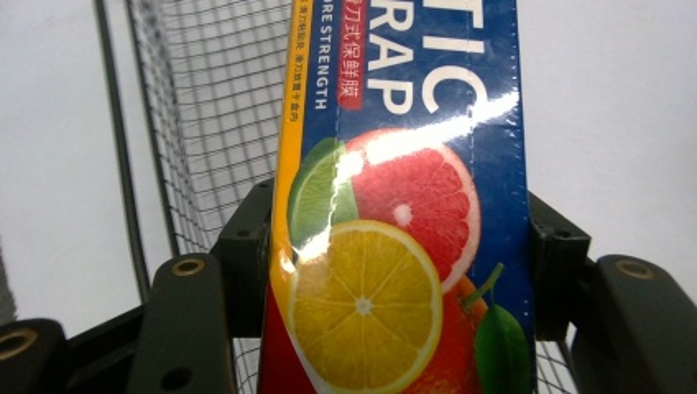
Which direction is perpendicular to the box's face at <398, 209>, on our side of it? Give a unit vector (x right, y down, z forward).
(0.02, -0.22, -0.97)
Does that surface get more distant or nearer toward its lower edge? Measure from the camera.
Nearer
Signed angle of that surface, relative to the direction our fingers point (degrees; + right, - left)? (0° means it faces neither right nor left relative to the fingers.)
1
